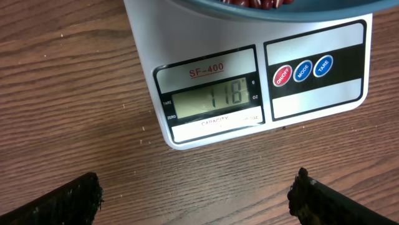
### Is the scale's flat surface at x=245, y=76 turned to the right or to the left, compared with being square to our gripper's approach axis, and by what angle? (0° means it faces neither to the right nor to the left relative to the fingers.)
right by 4 deg

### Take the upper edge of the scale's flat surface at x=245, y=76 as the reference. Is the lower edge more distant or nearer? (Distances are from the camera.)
more distant

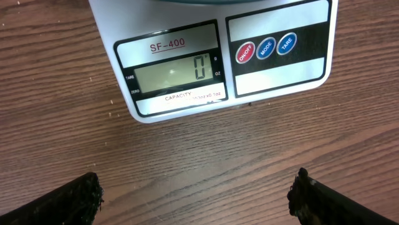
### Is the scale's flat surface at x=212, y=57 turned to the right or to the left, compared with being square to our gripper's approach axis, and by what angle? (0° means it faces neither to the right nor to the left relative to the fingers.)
right by 4 deg

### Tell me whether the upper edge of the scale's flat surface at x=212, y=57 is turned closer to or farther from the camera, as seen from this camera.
closer

